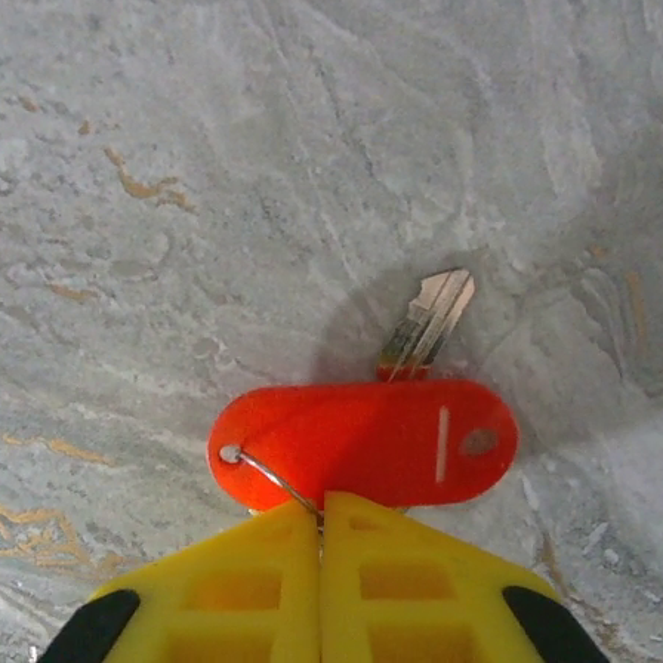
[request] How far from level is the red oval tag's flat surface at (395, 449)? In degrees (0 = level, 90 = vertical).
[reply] 4 deg
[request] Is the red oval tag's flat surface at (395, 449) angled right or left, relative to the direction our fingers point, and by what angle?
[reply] 1 deg right
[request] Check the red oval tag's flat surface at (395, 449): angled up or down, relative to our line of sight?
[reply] down
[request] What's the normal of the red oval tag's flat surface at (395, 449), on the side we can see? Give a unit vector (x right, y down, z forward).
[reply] x=0.04, y=0.19, z=-0.98
